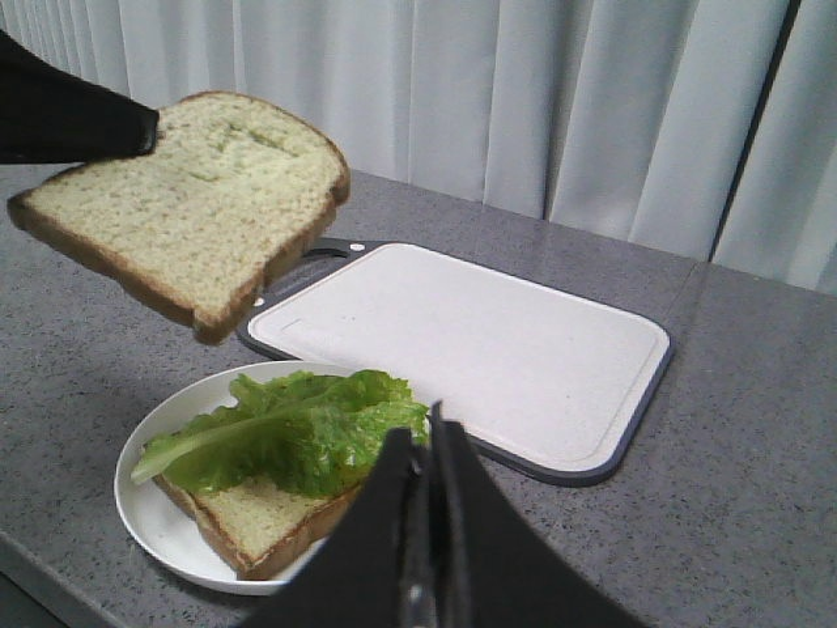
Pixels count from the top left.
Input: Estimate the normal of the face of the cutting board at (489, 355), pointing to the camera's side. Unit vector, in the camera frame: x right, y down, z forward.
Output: (0.07, -0.86, -0.50)
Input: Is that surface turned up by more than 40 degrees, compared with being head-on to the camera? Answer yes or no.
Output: Yes
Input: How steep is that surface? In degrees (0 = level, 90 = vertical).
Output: 0 degrees
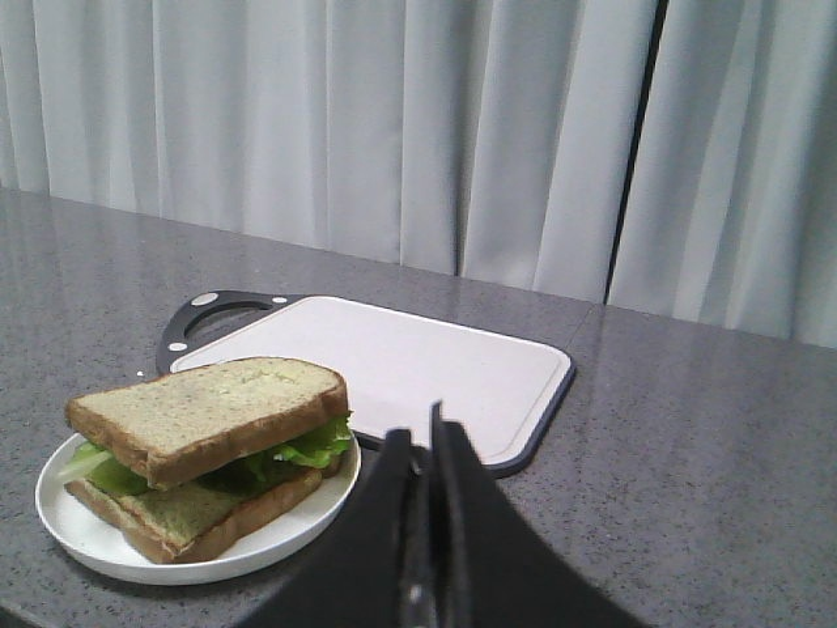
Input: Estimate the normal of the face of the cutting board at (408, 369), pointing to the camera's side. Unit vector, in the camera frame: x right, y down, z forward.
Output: (0.07, -0.93, -0.35)
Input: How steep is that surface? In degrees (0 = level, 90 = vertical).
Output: 0 degrees
